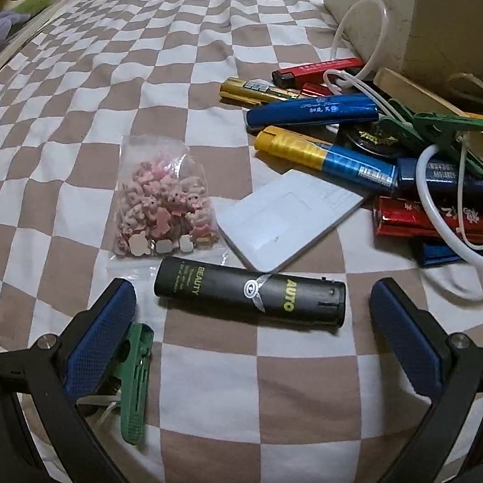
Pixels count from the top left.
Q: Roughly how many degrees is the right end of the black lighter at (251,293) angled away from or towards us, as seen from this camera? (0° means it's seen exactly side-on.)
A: Towards by 6°
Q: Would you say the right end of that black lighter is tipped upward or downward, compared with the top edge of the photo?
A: Down
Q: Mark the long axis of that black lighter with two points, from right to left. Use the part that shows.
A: (346,307) and (157,271)
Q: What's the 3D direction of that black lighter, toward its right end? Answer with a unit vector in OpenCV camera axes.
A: (0.97, 0.18, -0.16)
